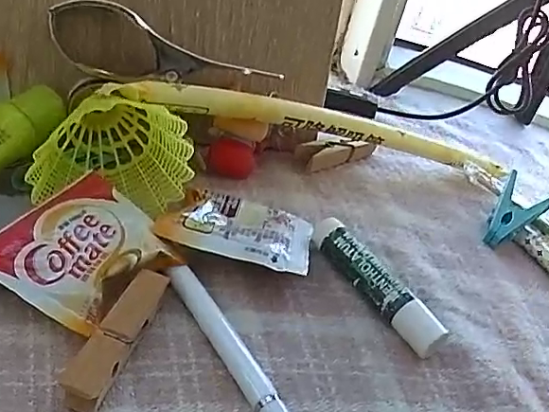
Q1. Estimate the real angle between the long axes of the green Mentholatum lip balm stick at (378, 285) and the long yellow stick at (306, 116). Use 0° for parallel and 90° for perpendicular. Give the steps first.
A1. Ends: upper (316, 226); lower (436, 347)
Axis, lower to upper (right, down, forward): [-0.61, -0.56, 0.56]
Other ends: right (505, 175); left (99, 90)
Other axis, left to right: [0.84, 0.07, 0.54]
Result: 75 deg.

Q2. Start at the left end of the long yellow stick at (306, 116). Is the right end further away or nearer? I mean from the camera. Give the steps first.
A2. Ends: right (505, 175); left (99, 90)
Axis, left to right (right, down, forward): [0.84, 0.07, 0.54]
Result: Further away.

